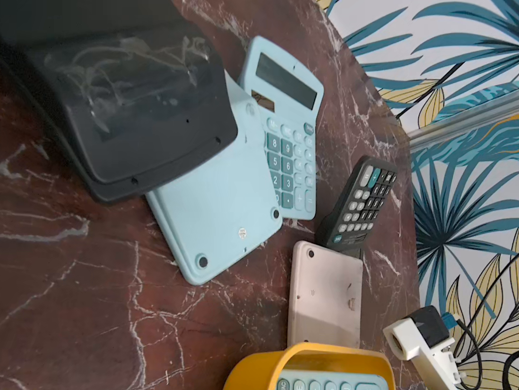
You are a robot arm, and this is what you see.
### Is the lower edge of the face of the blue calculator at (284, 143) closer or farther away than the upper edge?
Closer

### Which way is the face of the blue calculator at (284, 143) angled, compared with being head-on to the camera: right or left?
Right

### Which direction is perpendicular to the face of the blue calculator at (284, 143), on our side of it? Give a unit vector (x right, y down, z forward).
x=0.74, y=-0.14, z=-0.65

